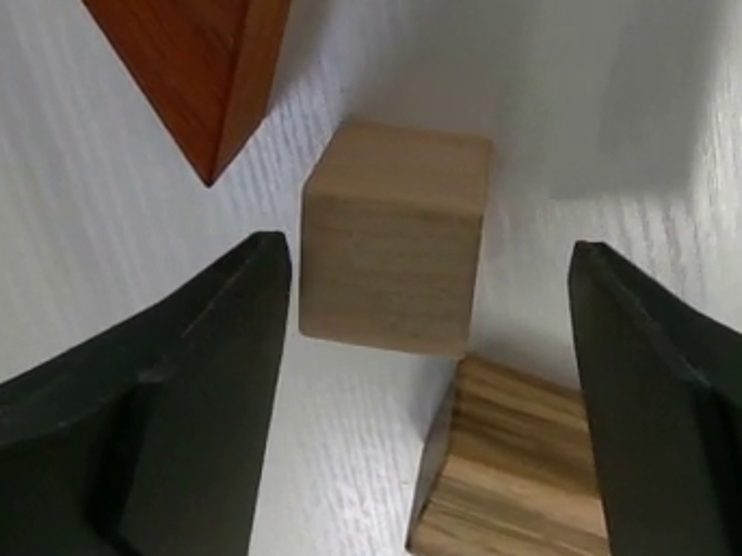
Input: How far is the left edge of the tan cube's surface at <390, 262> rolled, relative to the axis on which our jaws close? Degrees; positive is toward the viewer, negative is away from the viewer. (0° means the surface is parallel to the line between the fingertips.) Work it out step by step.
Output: Normal (right, down, forward): x=-0.16, y=0.53, z=-0.83
Line between the fingertips: x=1.00, y=0.00, z=-0.07
Result: -6
